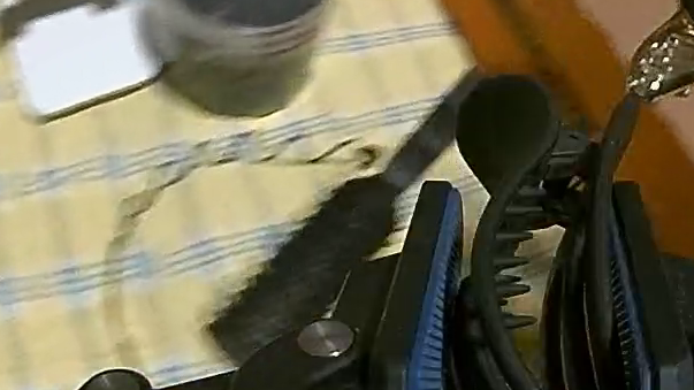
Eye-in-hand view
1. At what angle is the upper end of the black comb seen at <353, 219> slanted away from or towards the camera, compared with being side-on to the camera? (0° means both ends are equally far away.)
Away from the camera by 30°
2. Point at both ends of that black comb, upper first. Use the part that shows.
<485, 82> and <223, 355>
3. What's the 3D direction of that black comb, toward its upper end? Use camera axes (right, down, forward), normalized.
x=0.62, y=-0.62, z=0.49
